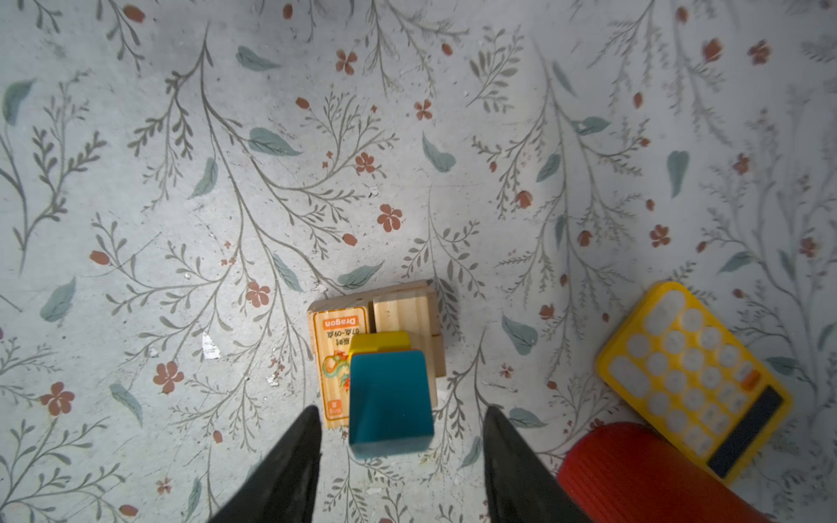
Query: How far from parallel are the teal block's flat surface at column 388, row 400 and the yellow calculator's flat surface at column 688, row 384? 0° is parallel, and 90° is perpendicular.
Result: 43°
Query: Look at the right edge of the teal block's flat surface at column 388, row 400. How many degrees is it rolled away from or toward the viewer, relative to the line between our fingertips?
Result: 3° toward the viewer
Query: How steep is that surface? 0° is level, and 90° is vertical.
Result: 45°
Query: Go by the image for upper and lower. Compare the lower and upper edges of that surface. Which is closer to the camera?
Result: the lower edge
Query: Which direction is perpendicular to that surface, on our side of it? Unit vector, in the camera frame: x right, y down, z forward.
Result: (-0.01, -0.62, -0.79)
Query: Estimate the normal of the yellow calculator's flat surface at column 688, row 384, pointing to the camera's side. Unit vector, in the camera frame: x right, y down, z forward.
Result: (0.12, 0.07, -0.99)
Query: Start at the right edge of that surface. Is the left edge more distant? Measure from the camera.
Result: no
